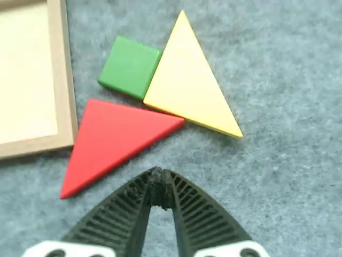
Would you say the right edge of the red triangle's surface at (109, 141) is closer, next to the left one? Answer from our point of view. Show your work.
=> Normal (right, down, forward): (-0.12, -0.15, -0.98)
Result: yes
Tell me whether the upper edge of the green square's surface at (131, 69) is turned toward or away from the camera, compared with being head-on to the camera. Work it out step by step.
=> Normal (right, down, forward): (-0.11, -0.10, -0.99)
Result: away from the camera
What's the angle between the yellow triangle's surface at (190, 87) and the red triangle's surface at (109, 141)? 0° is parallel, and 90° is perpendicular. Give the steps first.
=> Normal (right, down, forward): (-0.14, -0.13, -0.98)
Other normal: (-0.12, -0.15, -0.98)
Result: 1 deg
